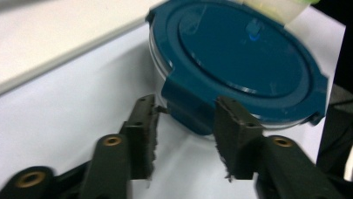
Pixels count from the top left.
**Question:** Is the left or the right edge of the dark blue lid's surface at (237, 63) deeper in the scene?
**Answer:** right

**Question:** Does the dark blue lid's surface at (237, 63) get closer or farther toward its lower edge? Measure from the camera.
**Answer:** closer

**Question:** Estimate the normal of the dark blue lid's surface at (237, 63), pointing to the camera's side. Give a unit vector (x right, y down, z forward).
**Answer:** [0.24, -0.55, -0.80]

